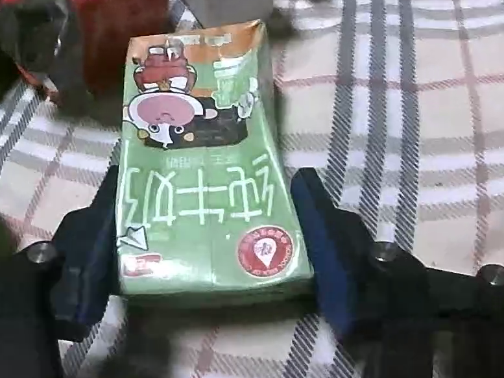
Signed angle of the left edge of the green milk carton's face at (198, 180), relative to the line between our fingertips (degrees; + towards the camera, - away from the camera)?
-3
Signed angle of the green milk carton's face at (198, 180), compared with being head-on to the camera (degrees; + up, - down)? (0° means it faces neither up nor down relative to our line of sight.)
20
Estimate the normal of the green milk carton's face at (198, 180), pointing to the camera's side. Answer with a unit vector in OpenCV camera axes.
(0.06, -0.33, -0.94)
